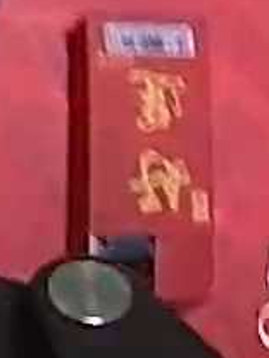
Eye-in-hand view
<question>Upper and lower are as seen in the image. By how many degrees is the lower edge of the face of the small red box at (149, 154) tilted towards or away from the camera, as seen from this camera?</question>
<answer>Towards by 12 deg</answer>
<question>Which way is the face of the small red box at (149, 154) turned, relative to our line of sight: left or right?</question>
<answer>Right</answer>
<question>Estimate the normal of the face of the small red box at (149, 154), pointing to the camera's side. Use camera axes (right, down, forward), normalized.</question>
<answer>x=0.45, y=-0.16, z=-0.88</answer>
